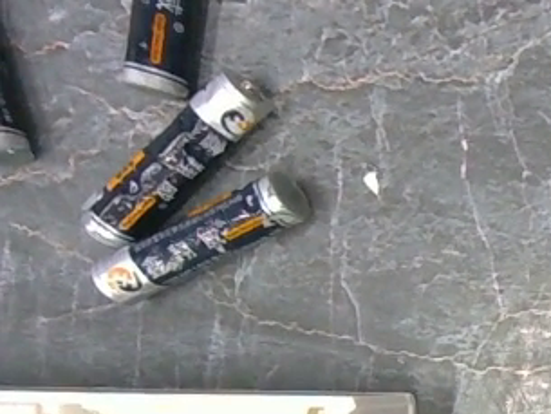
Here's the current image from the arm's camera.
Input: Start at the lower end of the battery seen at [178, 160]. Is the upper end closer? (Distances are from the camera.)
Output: yes
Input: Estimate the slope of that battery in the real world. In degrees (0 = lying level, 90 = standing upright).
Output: 0 degrees
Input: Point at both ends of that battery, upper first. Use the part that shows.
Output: [254, 82] and [98, 241]
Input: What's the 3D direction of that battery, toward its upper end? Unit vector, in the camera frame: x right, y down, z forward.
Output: x=0.63, y=-0.70, z=-0.34
